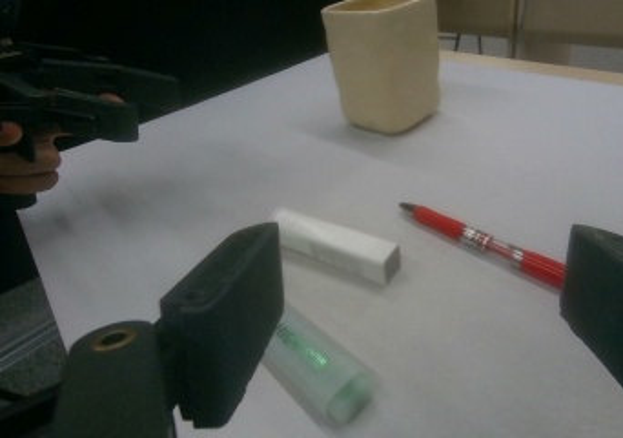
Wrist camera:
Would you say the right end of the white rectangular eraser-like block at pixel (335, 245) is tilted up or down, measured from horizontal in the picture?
down
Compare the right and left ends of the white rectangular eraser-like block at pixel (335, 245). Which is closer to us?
right
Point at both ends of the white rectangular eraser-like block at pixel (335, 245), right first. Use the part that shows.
(398, 268) and (270, 221)
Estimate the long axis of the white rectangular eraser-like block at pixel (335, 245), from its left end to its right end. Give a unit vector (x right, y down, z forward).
(0.74, 0.26, -0.62)
